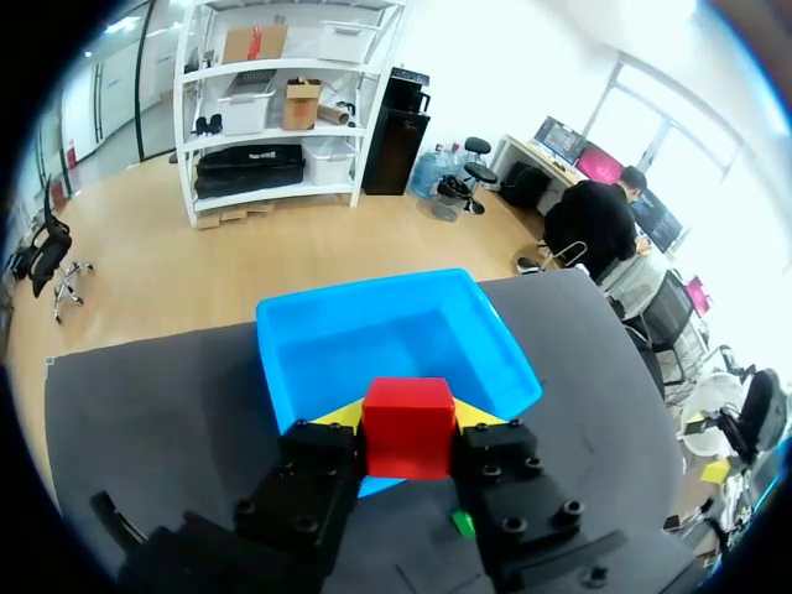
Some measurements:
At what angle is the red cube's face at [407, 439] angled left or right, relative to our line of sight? left by 5°
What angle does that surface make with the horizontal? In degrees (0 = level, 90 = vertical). 43°
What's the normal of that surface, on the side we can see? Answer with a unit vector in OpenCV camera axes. [-0.12, -0.02, -0.99]
